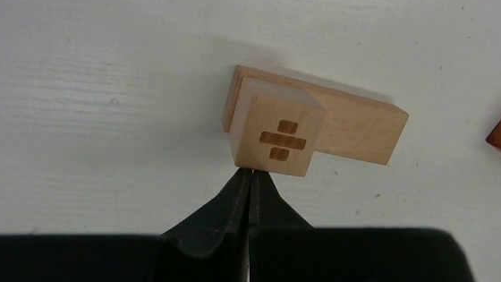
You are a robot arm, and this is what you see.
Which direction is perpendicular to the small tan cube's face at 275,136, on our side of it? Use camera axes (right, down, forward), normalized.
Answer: x=0.14, y=0.38, z=-0.91
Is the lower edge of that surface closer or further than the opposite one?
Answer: Further
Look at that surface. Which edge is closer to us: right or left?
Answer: Left
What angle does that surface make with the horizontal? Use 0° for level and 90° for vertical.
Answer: 1°
